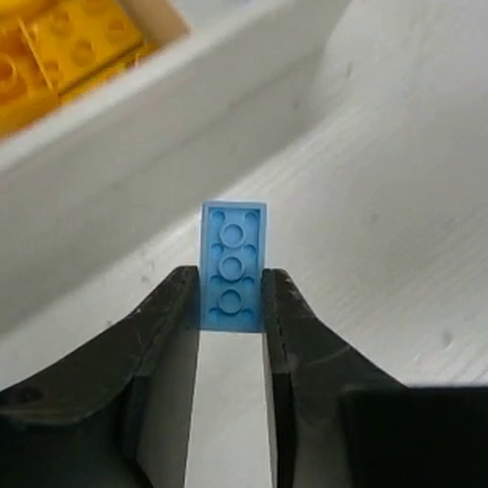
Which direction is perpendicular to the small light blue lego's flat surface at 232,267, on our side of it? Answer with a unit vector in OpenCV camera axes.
(0.08, 0.11, -0.99)
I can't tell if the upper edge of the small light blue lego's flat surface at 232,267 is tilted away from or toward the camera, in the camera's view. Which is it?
Toward
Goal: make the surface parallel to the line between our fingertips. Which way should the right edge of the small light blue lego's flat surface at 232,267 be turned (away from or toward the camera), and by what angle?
Turn it toward the camera by 7 degrees
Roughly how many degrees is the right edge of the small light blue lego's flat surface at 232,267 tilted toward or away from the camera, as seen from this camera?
Away by 4 degrees
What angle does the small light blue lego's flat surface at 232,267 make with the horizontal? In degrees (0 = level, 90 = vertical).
17 degrees
